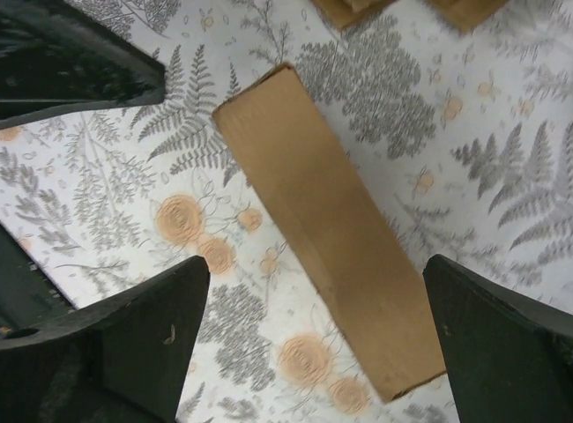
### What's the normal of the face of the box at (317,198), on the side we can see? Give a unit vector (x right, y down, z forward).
x=-0.17, y=-0.06, z=-0.98

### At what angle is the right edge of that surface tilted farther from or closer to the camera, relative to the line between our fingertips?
5 degrees closer

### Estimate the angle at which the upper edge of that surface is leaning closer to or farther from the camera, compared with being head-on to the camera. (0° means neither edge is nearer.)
5 degrees farther

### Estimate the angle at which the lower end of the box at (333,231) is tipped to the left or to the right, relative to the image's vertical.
32 degrees right

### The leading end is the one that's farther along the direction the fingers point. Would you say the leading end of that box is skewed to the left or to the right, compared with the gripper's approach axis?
left

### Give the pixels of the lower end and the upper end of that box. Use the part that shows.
(428,381) and (242,88)

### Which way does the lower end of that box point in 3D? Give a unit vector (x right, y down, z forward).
x=0.52, y=0.84, z=-0.13

